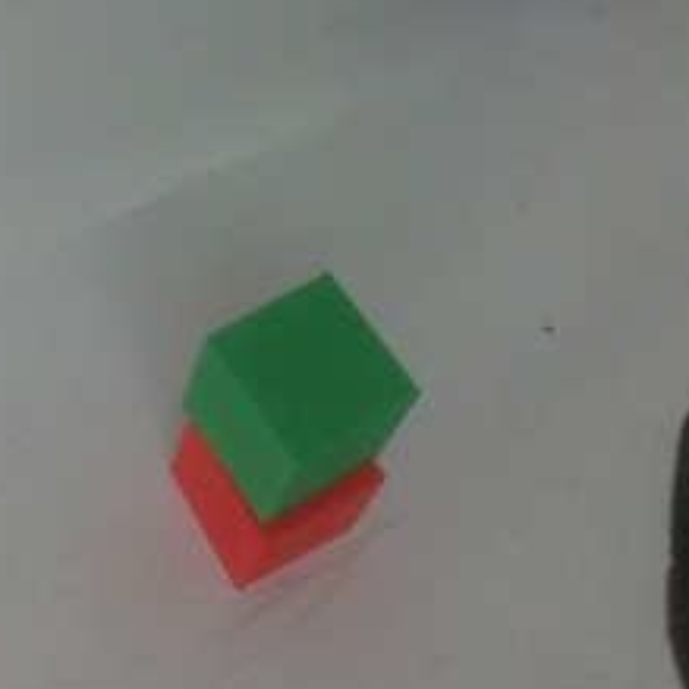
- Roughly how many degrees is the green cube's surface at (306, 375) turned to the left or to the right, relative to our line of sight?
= 10° right.
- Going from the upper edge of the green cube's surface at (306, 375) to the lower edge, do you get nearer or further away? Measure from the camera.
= Nearer.
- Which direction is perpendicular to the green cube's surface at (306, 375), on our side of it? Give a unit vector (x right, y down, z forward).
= [0.18, -0.40, -0.90]
